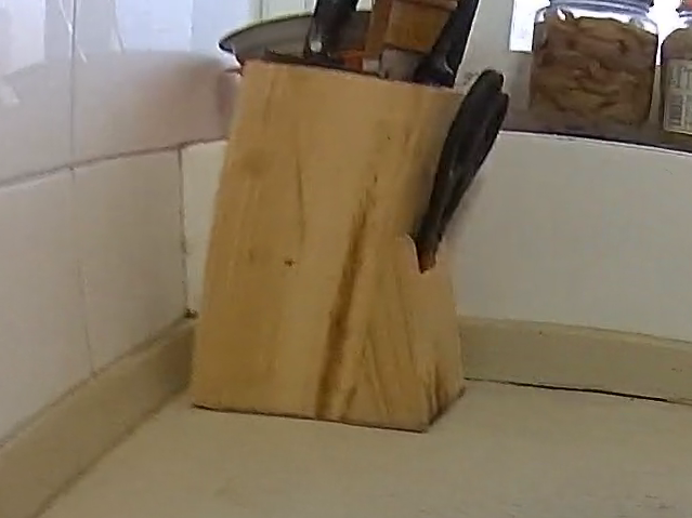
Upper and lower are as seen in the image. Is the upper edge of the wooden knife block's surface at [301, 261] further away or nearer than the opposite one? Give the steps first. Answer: Normal (right, down, forward): x=-0.43, y=0.17, z=-0.89
Result: nearer
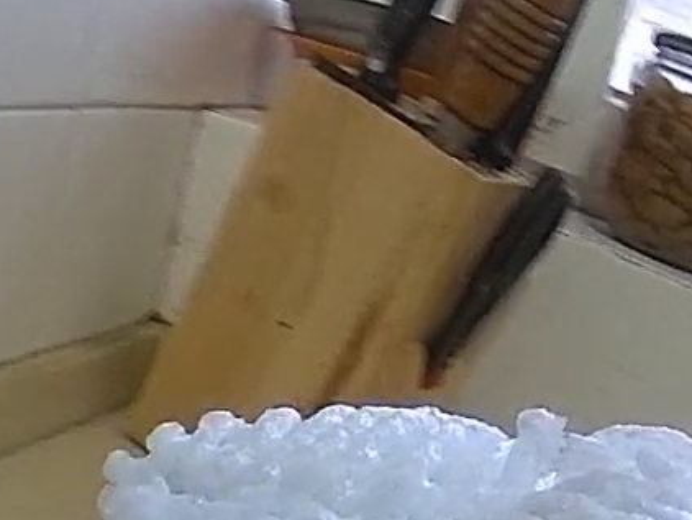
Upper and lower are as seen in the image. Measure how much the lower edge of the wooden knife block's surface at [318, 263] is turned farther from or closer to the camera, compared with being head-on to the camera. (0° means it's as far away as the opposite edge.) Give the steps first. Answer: Normal (right, down, forward): x=-0.49, y=0.04, z=-0.87
Result: 3° farther
